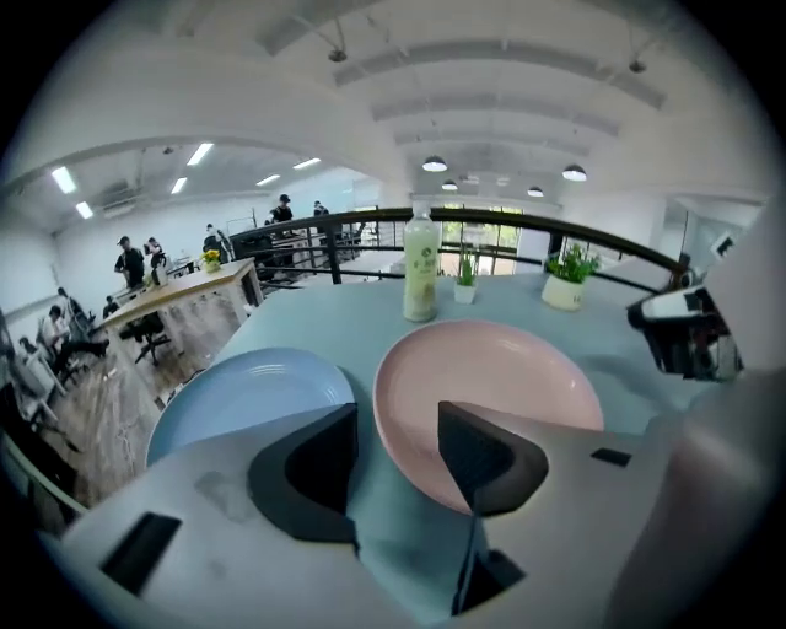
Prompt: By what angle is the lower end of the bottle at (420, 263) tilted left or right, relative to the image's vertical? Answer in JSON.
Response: {"direction": "left", "degrees": 2}

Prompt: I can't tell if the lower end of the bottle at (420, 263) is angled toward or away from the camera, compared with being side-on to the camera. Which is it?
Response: away

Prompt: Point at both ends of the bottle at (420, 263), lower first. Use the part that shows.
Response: (418, 321) and (422, 202)

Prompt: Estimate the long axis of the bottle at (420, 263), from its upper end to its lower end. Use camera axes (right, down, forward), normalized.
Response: [0.02, 0.91, 0.42]

